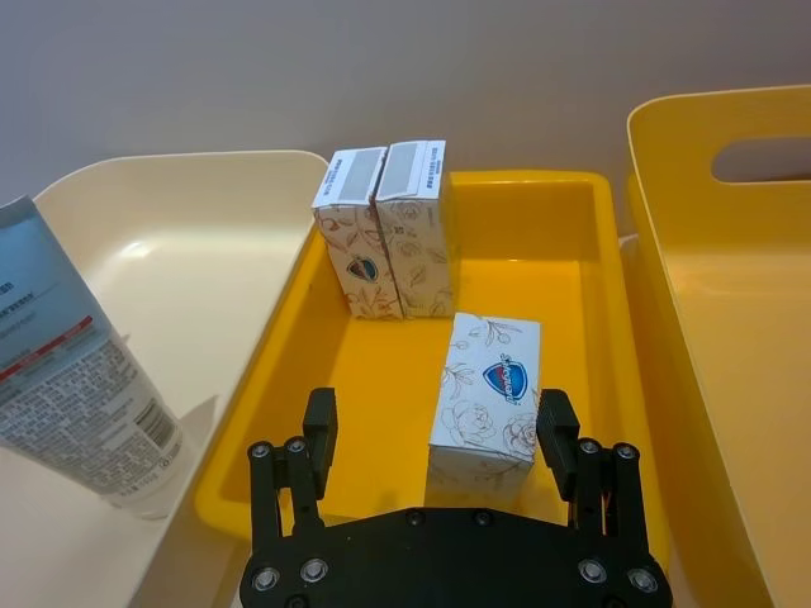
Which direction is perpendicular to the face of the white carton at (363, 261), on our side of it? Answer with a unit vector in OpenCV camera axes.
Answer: x=-0.14, y=0.74, z=-0.66
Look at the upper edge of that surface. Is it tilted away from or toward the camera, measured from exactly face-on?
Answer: toward the camera
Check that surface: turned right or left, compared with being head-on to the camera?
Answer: left
